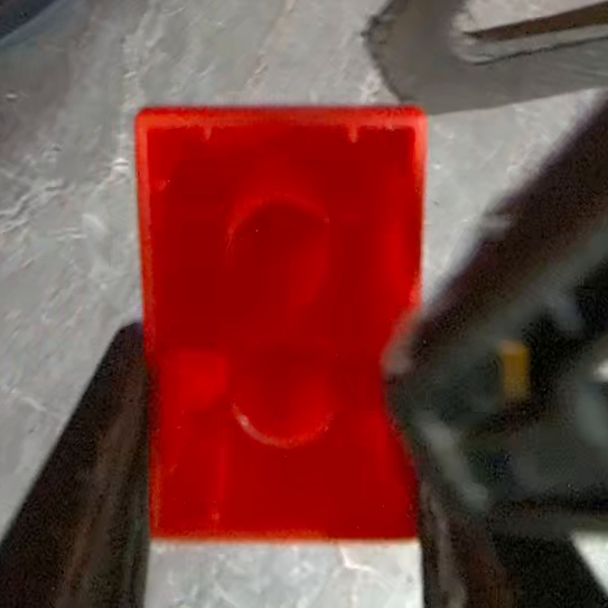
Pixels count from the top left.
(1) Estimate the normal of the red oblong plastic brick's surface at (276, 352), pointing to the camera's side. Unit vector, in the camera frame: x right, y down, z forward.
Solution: x=0.01, y=0.47, z=-0.88
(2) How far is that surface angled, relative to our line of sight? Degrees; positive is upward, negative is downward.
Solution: -31
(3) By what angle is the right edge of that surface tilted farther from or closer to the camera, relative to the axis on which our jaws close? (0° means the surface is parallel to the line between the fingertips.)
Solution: 2 degrees closer
